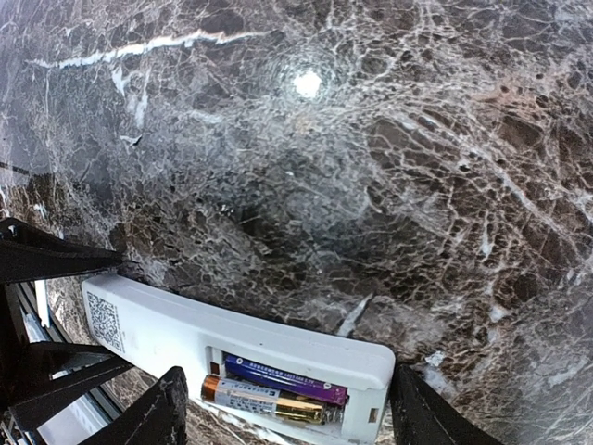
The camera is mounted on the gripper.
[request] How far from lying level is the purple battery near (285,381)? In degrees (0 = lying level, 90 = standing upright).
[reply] 2 degrees
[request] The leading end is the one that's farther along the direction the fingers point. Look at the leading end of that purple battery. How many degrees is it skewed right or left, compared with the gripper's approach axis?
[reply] 67 degrees left
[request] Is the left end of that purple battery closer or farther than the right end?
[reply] farther
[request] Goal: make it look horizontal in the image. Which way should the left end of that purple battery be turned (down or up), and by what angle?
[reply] turn it 16 degrees down
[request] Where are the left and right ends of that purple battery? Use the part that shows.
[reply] (224,362) and (346,397)
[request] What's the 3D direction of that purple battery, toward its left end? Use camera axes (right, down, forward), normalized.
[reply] x=-0.93, y=-0.10, z=0.36
